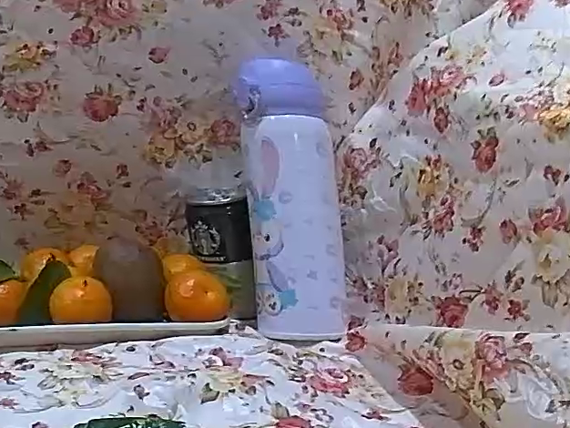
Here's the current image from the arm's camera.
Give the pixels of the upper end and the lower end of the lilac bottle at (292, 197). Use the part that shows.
(273, 57) and (301, 340)
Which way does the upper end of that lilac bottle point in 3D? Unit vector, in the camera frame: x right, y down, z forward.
(-0.04, -1.00, 0.07)
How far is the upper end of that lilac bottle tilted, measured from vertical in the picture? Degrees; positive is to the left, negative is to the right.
6
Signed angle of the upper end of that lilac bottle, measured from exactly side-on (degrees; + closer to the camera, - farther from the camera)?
-6
